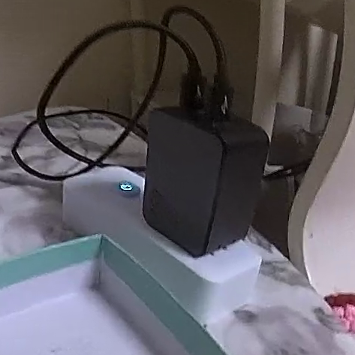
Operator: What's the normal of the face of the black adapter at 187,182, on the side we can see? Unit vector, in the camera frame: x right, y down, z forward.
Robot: (-0.62, 0.24, -0.75)
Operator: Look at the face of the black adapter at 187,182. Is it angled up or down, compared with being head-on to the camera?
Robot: Down.
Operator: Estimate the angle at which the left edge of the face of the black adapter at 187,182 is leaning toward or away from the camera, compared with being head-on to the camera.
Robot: Away by 39 deg.
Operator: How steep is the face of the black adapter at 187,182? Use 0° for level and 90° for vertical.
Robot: 89 deg.
